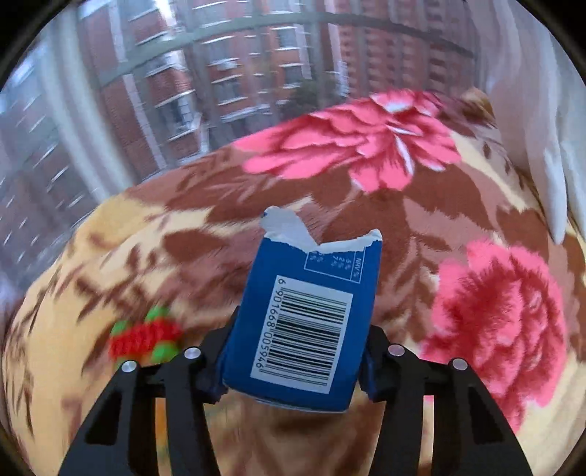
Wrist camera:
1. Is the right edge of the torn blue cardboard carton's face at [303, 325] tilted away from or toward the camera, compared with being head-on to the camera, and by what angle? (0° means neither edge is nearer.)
5° away.
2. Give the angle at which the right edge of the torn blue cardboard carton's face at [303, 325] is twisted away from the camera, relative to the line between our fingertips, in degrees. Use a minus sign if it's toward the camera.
3
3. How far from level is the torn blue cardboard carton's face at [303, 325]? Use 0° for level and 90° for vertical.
22°.
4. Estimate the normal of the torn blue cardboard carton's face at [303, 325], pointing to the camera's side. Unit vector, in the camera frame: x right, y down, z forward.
(0.05, -0.36, -0.93)
